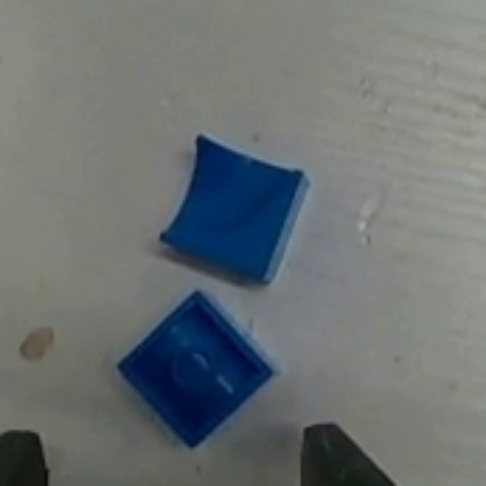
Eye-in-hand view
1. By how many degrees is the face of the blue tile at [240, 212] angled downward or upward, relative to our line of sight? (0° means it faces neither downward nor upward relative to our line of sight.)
upward by 16°
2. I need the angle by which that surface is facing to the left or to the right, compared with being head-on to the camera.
to the left by 24°
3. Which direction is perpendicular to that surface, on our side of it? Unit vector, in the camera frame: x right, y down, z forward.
x=-0.40, y=-0.23, z=-0.89
